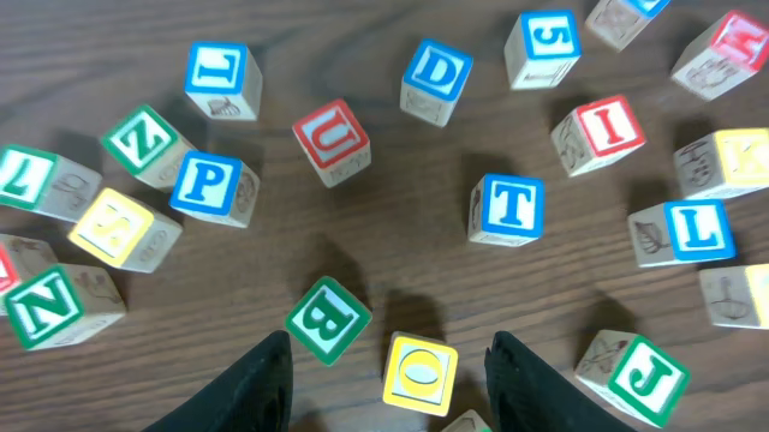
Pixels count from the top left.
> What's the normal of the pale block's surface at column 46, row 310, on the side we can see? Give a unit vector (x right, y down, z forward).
[0.03, -0.20, -0.98]
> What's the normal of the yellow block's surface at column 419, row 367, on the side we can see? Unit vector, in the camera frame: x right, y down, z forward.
[0.00, -0.18, -0.98]
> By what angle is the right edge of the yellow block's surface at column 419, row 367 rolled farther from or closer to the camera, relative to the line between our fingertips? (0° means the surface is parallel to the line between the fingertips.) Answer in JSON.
{"direction": "none", "degrees": 0}
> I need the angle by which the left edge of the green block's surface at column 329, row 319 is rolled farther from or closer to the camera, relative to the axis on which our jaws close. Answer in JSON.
{"direction": "farther", "degrees": 1}
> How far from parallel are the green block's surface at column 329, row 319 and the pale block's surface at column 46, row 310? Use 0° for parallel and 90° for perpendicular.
3 degrees
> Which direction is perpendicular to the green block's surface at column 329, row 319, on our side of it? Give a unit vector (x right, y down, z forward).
[-0.02, -0.23, -0.97]
